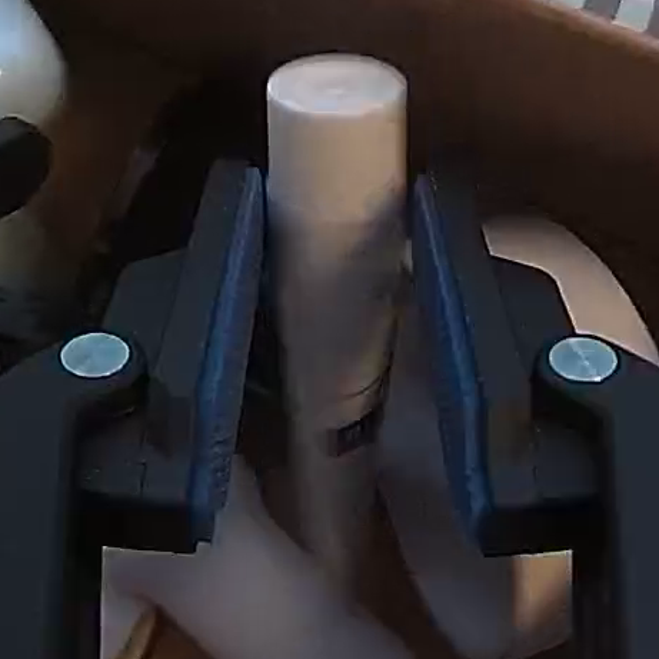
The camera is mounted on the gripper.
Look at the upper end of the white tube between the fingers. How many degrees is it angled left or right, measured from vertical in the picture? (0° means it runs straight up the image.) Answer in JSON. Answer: {"direction": "right", "degrees": 2}
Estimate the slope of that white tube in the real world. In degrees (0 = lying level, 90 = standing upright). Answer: 58°
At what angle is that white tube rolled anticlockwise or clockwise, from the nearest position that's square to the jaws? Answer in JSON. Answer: {"direction": "clockwise", "degrees": 1}
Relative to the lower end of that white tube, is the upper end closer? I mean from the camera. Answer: Yes
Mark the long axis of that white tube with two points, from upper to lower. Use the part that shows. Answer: (348, 56) and (326, 584)
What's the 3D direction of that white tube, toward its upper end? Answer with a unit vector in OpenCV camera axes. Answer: (0.02, -0.65, -0.76)
